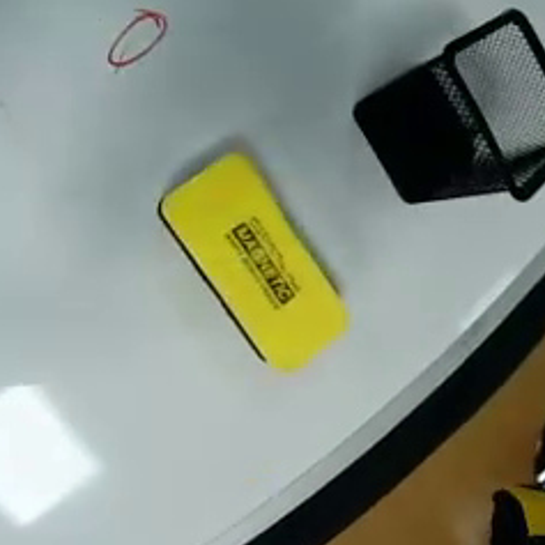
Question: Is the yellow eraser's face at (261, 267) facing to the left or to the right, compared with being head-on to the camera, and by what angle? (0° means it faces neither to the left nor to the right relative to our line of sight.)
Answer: 15 deg to the right.

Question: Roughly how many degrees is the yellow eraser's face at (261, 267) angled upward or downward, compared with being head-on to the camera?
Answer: 1 deg downward.

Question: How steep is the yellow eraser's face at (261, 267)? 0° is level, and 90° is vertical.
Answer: 2 deg.

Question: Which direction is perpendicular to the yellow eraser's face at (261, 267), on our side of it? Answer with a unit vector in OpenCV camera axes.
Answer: x=0.29, y=0.03, z=-0.96

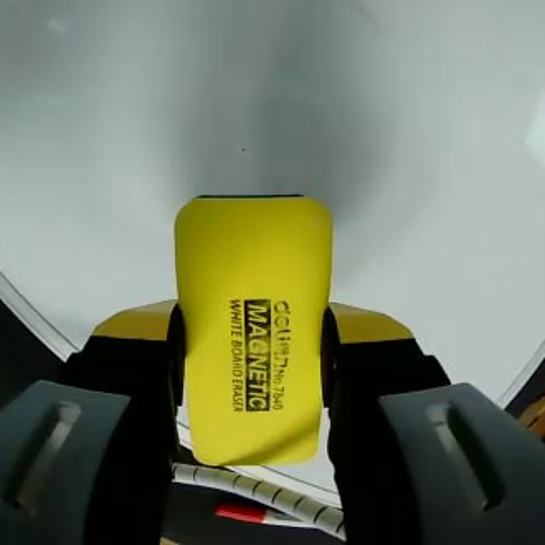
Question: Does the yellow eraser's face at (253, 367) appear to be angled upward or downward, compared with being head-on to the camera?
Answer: Downward.

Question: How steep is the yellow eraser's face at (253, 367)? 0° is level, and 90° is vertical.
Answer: 4 deg.

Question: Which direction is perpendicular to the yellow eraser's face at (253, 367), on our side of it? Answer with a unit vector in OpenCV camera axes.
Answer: x=0.08, y=0.23, z=-0.97

